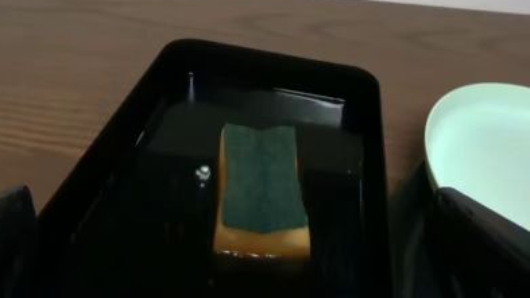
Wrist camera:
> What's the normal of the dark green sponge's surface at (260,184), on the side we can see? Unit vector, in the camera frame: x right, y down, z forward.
(0.10, -0.69, -0.71)
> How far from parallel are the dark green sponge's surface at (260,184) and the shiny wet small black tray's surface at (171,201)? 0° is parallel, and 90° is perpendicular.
2°.
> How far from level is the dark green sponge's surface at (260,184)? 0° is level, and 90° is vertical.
3°.
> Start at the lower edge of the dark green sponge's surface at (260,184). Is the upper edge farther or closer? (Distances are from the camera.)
Farther.
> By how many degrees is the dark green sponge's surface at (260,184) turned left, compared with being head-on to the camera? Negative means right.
-7
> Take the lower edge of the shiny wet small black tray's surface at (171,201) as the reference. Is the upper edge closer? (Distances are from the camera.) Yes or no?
No.
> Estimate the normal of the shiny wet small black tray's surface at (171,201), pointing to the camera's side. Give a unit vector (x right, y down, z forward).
(0.10, -0.72, -0.69)
